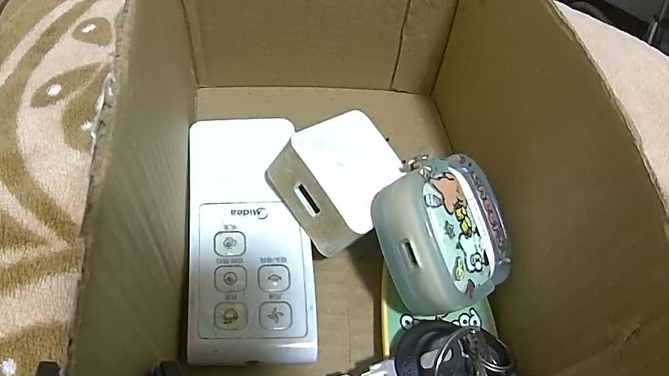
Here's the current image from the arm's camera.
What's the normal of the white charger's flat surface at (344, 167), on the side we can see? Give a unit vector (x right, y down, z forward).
[0.51, -0.50, -0.70]
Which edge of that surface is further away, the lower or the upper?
Upper.
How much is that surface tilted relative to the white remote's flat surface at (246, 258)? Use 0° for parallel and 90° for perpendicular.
20 degrees.
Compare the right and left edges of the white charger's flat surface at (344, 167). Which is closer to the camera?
Left.
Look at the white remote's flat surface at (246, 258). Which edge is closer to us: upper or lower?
Lower.
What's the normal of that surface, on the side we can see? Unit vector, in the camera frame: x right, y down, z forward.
[0.19, -0.50, -0.84]
